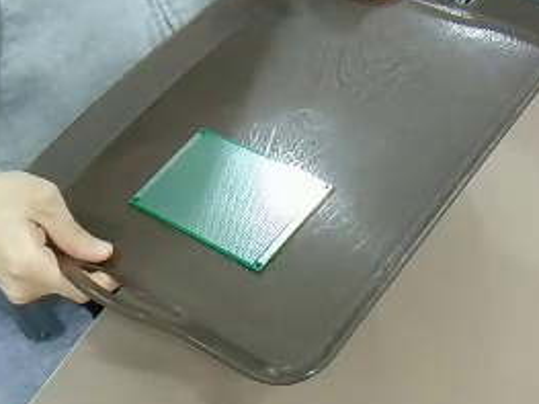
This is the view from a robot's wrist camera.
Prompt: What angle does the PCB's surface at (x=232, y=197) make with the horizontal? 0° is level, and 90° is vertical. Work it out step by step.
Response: Normal (right, down, forward): [-0.20, -0.64, -0.74]
Up: [-0.13, -0.62, -0.77]
Result: 5°

